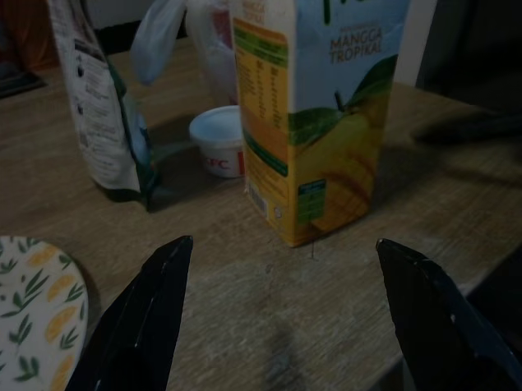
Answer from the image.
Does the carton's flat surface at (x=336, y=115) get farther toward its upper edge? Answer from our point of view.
No.
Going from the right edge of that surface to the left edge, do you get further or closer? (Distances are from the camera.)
Closer.
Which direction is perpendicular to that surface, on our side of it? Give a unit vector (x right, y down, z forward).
(0.40, 0.54, -0.74)
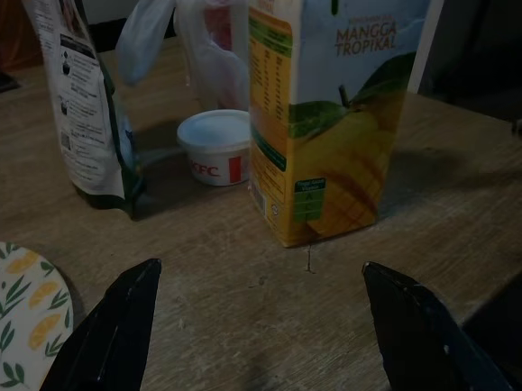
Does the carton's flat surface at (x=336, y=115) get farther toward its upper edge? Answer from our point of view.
No.
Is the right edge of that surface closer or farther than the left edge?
Farther.
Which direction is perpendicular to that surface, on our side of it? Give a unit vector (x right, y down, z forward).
(0.32, 0.56, -0.76)
